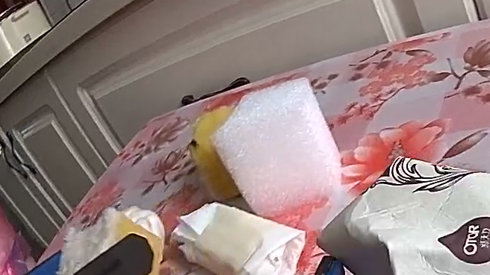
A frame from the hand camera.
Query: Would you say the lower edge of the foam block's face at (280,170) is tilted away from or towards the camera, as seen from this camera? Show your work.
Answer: Normal (right, down, forward): [-0.14, 0.49, -0.86]
Result: away
